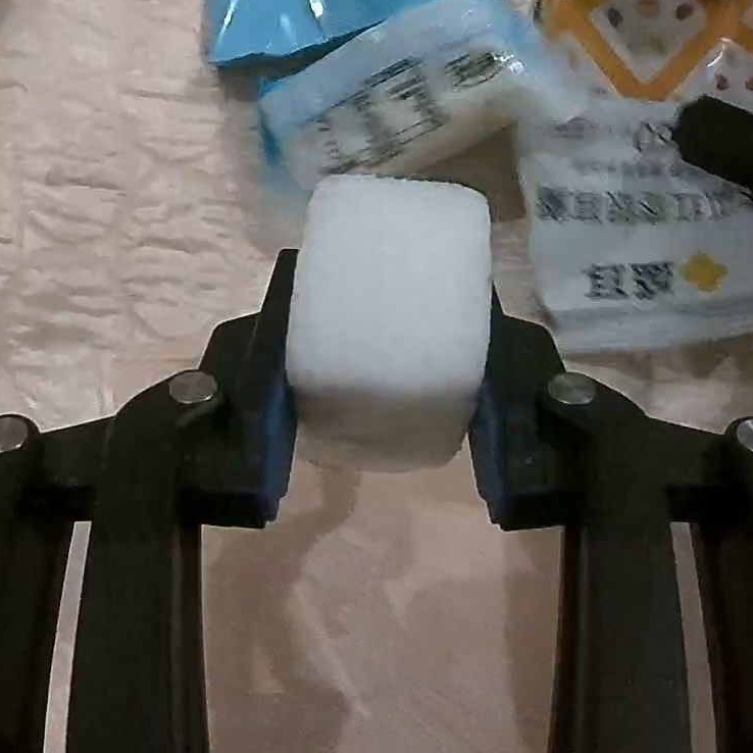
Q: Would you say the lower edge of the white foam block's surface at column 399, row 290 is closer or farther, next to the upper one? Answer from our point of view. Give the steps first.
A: Normal (right, down, forward): x=0.11, y=-0.23, z=-0.97
Result: closer
